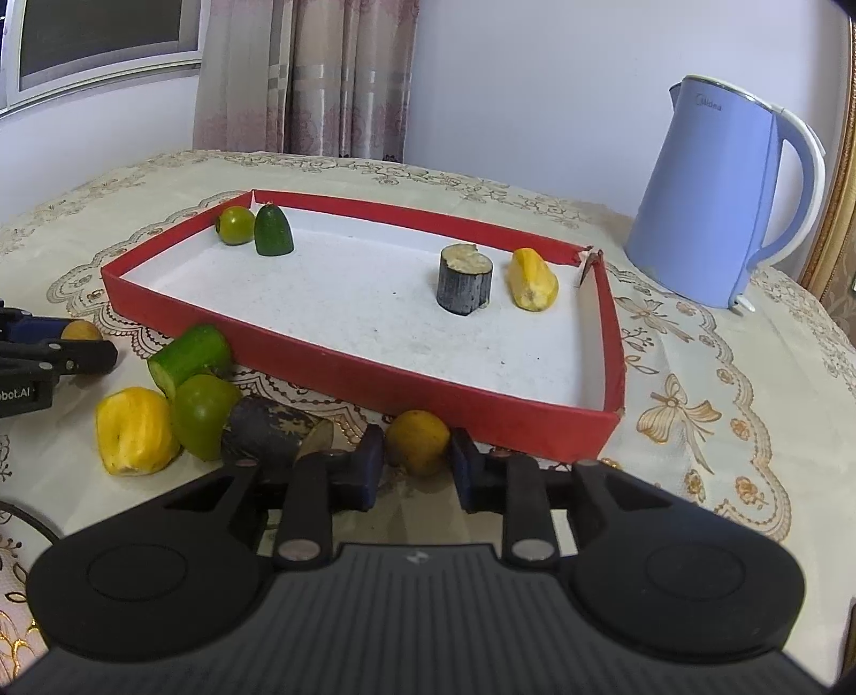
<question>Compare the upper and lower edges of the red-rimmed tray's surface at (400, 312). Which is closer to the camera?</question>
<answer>The lower edge.</answer>
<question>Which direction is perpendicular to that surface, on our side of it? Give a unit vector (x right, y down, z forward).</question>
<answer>[0.11, -0.77, -0.63]</answer>
